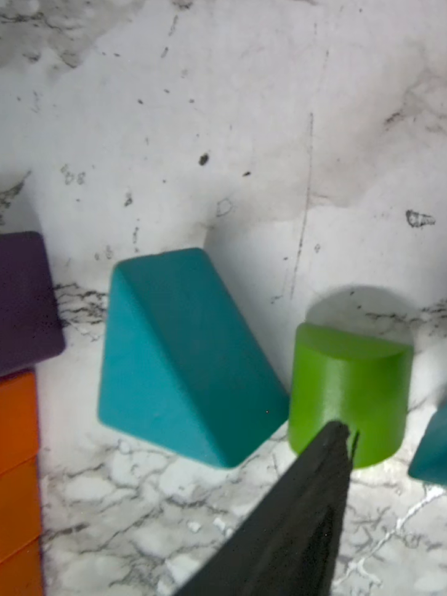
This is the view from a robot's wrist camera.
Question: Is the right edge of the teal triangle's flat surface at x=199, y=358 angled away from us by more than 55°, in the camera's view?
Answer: no

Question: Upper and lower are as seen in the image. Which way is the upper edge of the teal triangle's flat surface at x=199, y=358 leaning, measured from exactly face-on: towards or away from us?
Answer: away

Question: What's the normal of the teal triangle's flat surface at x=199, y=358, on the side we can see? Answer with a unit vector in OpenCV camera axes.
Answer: x=0.58, y=-0.47, z=-0.67

